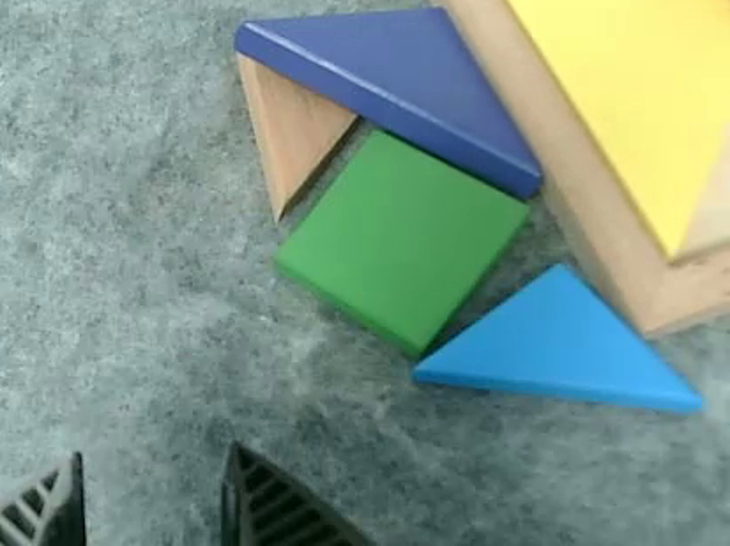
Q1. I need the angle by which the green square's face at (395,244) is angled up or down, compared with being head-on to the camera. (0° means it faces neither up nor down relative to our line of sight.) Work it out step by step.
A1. Normal (right, down, forward): (0.06, -0.34, -0.94)
Result: 22° up

